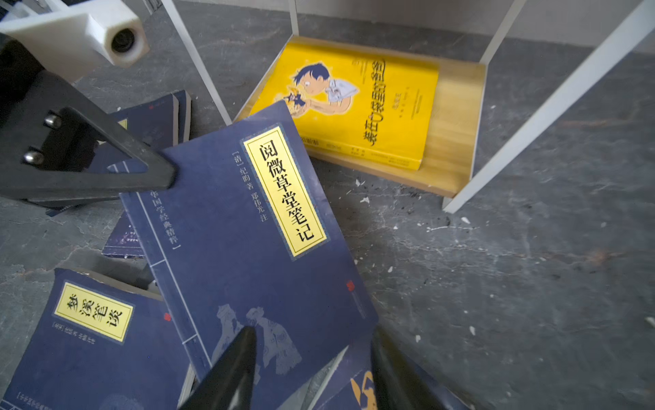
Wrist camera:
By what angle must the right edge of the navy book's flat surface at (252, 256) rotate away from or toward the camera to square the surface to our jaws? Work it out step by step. Normal (right, down, forward): (0.31, -0.17, -0.94)
Line between the fingertips: (1.00, 0.01, 0.05)
Result: Turn it toward the camera by 15°.
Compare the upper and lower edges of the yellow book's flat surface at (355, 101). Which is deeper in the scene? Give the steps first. Normal (right, down, forward): (-0.07, -0.42, -0.91)
Result: Upper.
